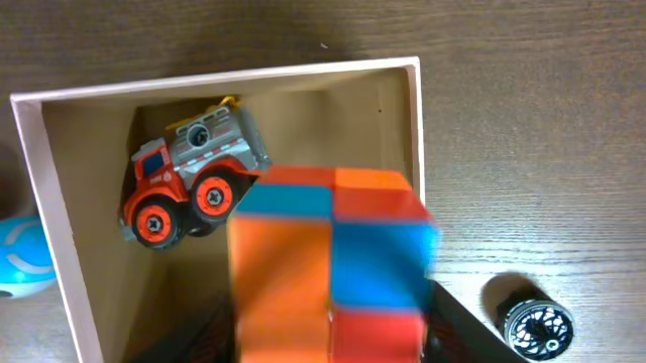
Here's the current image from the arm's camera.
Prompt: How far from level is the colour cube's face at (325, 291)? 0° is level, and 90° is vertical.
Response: 3°

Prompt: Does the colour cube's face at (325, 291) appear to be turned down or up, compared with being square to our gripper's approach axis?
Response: up

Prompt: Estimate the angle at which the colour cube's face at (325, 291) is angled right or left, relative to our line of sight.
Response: 1° left

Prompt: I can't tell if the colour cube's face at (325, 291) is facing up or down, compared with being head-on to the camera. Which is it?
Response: down

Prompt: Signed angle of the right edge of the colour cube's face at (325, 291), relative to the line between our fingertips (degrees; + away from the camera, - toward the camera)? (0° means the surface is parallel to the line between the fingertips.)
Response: -1

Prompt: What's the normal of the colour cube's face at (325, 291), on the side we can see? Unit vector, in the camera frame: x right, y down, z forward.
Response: [-0.02, 0.14, -0.99]

